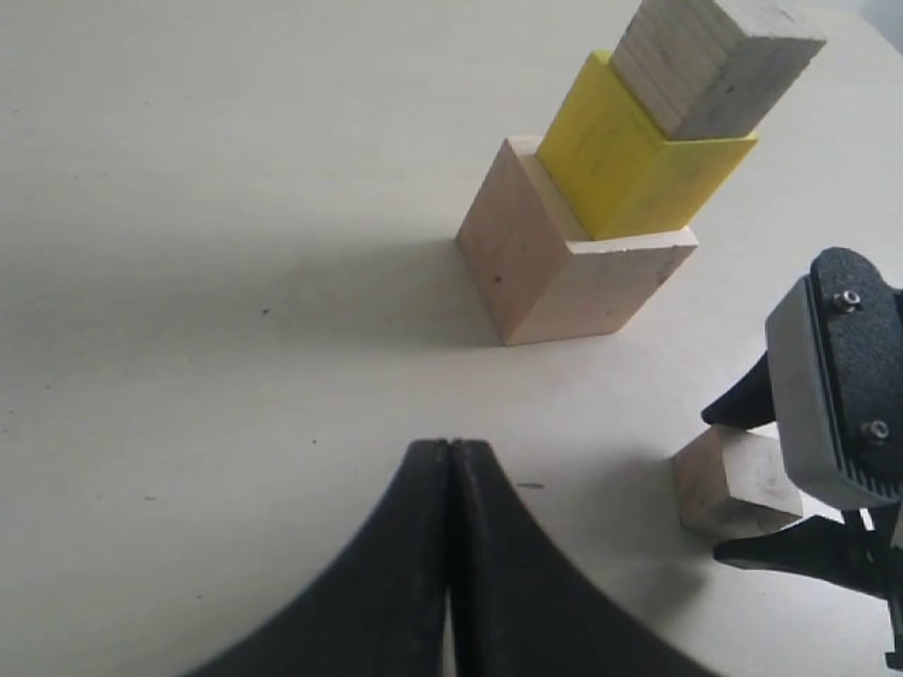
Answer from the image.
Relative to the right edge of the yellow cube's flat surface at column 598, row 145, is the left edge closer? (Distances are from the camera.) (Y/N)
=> N
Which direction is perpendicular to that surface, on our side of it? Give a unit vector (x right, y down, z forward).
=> (-0.85, 0.18, -0.49)
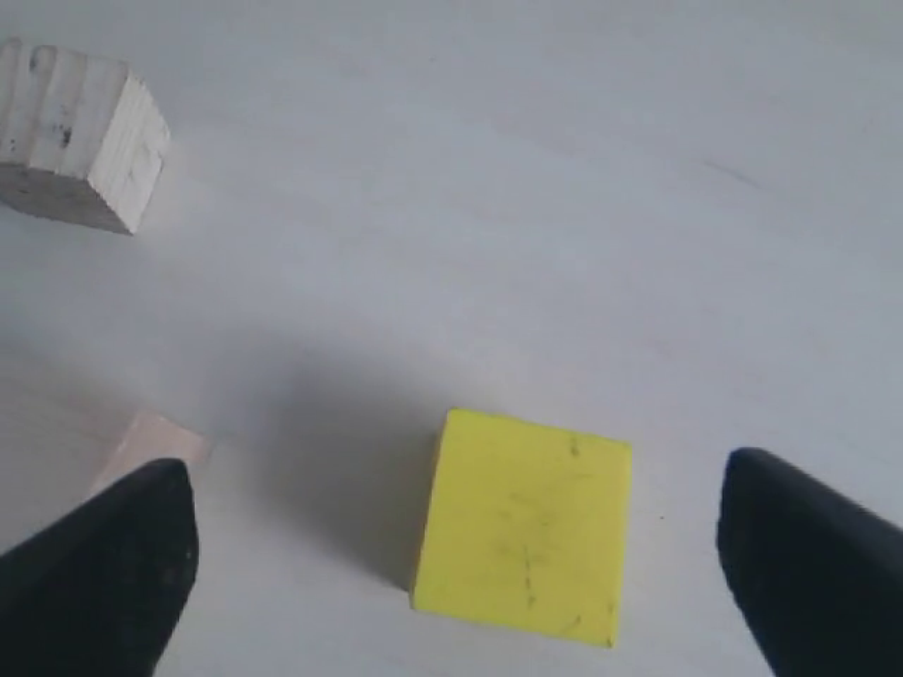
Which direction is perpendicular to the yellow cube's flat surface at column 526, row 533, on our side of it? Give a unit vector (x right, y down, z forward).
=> (0.06, -0.28, -0.96)
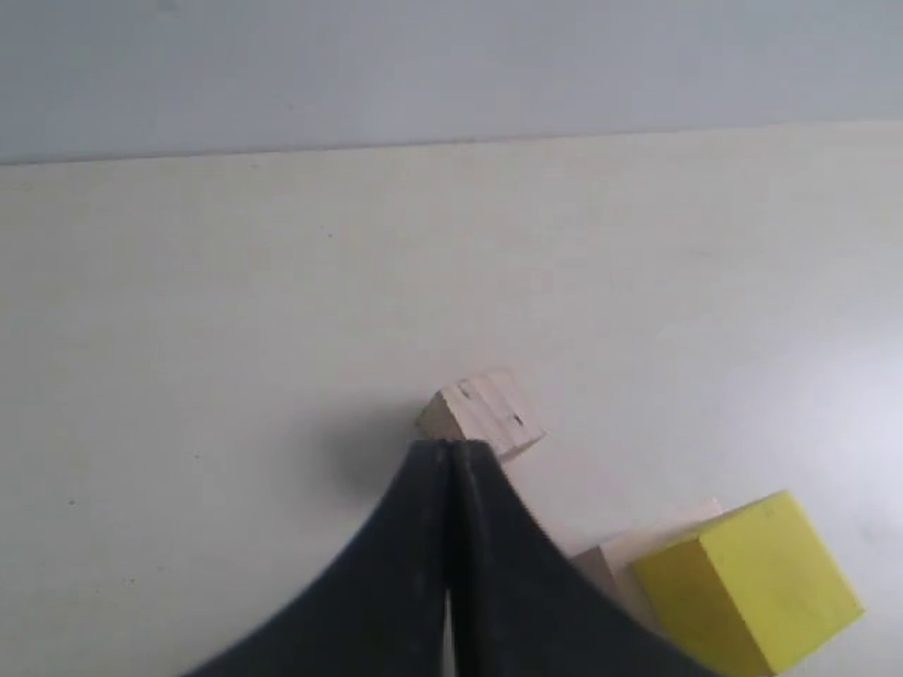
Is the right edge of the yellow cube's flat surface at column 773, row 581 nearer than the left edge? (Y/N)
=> N
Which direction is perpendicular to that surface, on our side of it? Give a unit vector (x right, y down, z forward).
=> (0.30, -0.45, -0.84)
